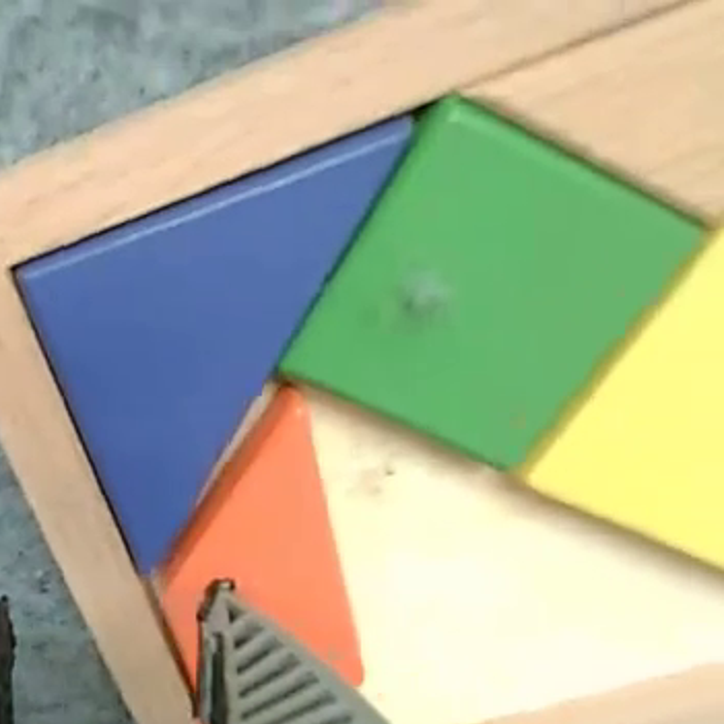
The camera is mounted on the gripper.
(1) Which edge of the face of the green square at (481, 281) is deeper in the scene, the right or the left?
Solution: right
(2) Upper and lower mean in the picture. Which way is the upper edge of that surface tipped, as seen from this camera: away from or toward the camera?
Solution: toward
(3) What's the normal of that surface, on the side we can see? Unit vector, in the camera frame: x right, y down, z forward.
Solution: (0.21, 0.39, -0.90)
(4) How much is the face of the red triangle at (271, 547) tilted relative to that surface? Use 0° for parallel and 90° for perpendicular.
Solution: 3°
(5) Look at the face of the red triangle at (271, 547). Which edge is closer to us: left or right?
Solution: left
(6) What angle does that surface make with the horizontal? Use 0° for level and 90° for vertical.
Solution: 2°
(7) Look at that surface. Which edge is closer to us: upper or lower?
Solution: upper
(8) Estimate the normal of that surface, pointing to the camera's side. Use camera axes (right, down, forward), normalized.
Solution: (0.25, 0.35, -0.90)
